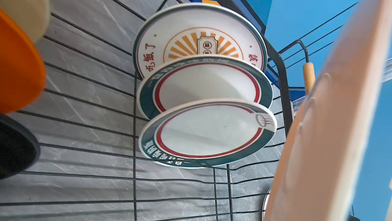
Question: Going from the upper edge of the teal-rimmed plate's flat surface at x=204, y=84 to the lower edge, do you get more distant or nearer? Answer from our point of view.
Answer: More distant

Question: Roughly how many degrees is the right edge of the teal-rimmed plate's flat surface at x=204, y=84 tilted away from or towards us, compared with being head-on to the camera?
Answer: 8 degrees away from us

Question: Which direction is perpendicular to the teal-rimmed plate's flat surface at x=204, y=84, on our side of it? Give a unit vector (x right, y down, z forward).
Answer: (0.08, 0.81, -0.59)

